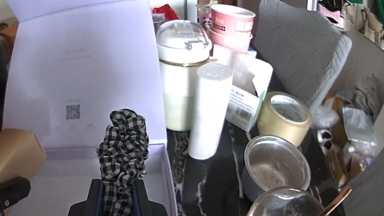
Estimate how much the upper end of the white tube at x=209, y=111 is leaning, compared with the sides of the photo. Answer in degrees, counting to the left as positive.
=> -9
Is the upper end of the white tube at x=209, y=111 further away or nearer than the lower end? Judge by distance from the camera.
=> Nearer.
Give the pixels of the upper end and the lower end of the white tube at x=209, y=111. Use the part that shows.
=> x=215, y=62 and x=200, y=160
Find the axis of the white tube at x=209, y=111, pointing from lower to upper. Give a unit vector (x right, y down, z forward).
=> x=0.08, y=-0.82, z=-0.57
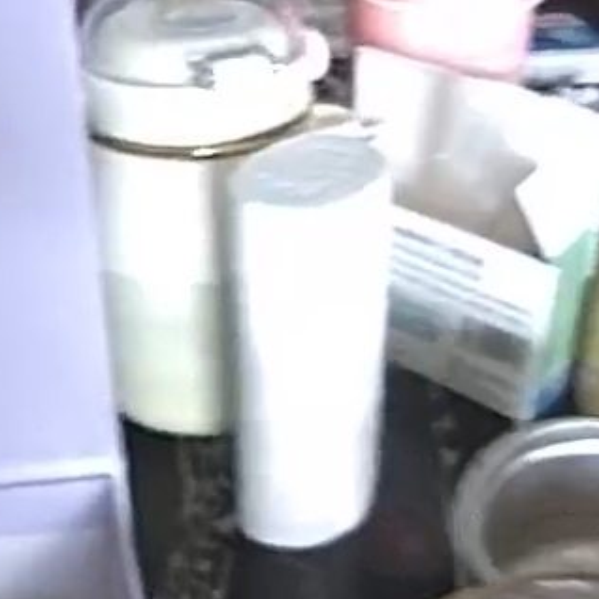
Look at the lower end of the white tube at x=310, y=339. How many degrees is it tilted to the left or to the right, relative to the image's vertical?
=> Left by 2 degrees.
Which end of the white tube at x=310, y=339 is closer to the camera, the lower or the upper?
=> Upper.
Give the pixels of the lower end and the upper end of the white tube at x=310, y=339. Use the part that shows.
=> x=302, y=548 and x=315, y=129
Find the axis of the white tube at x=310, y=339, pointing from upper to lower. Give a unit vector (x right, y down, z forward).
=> x=-0.02, y=0.85, z=0.52
